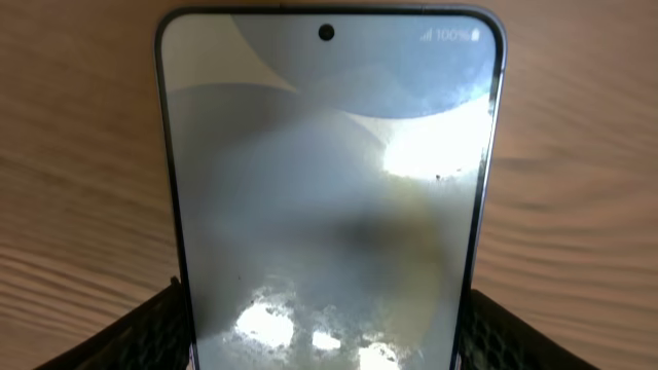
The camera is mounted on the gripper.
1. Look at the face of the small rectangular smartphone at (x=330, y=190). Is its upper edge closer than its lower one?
yes
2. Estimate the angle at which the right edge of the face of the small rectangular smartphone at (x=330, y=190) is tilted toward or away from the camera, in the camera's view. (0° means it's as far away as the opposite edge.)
2° toward the camera
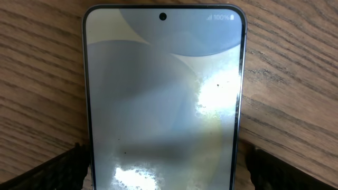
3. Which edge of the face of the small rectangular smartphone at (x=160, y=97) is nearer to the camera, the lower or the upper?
the upper edge
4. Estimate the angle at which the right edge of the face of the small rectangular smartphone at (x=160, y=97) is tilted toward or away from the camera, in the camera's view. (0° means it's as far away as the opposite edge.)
4° toward the camera
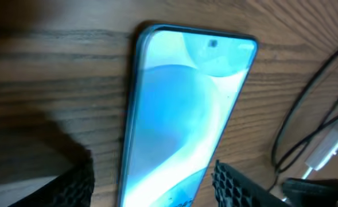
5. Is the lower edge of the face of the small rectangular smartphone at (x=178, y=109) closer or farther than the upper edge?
farther
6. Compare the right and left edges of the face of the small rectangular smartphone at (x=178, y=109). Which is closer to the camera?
the left edge
